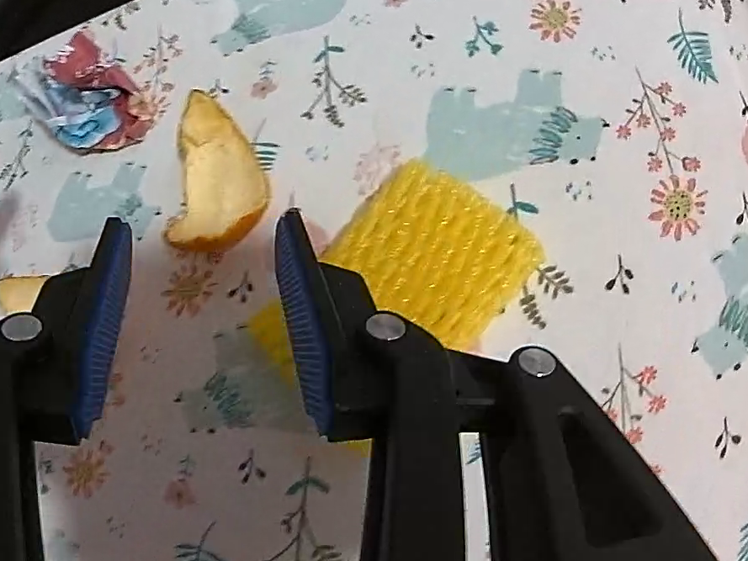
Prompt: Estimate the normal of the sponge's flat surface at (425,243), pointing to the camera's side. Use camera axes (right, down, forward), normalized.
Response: (-0.20, -0.30, -0.93)

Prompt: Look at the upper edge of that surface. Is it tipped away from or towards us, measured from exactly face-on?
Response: away from us

